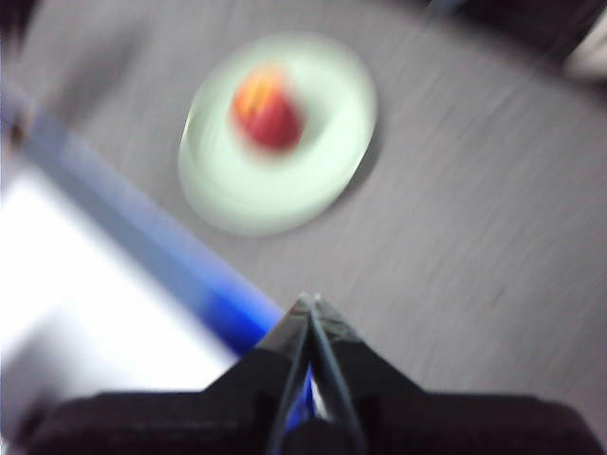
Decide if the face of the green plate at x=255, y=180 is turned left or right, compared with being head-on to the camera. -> left
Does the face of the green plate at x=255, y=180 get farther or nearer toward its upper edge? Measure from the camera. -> farther
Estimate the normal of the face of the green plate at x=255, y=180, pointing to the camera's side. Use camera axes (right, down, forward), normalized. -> [-0.20, -0.39, -0.90]
